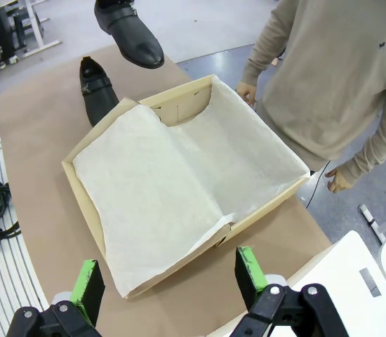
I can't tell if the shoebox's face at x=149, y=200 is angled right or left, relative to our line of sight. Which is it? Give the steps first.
Normal (right, down, forward): [-0.39, -0.19, -0.90]
Result: Left.

